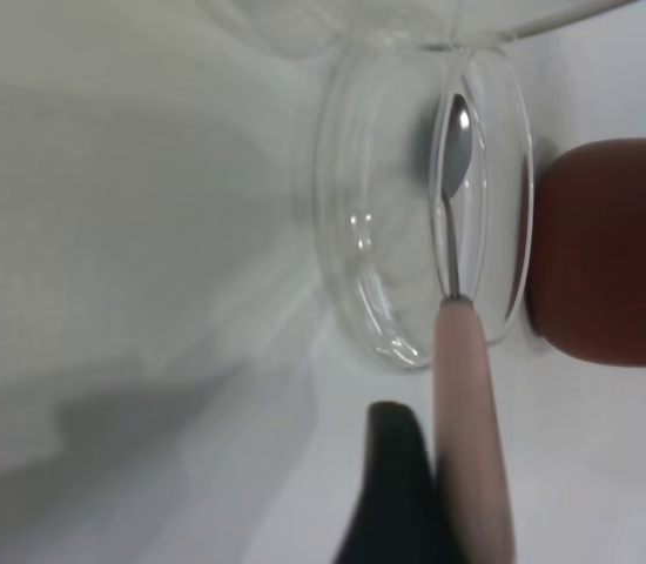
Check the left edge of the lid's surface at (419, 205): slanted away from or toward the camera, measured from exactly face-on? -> toward
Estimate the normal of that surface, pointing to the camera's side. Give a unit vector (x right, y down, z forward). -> x=0.85, y=0.04, z=-0.53
